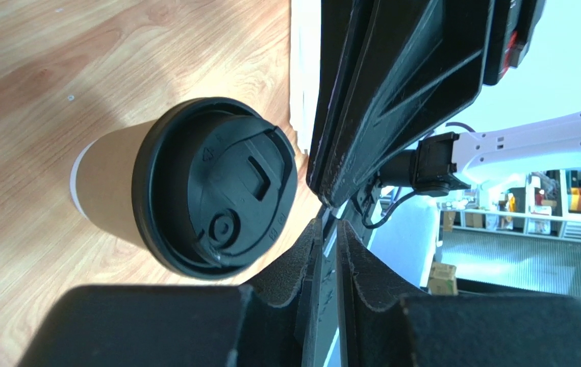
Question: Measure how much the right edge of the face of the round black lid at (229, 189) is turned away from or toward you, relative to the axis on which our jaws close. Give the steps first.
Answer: Normal (right, down, forward): [0.79, 0.03, -0.61]
Line between the fingertips: [0.99, 0.01, -0.12]
Result: 60 degrees away

